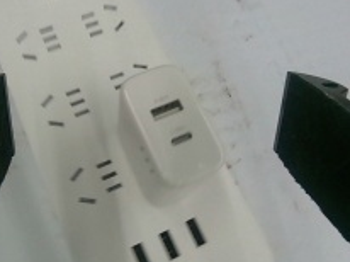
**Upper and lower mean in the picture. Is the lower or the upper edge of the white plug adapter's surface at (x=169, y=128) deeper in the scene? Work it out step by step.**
Normal (right, down, forward): x=0.15, y=-0.34, z=-0.93
Result: the upper edge

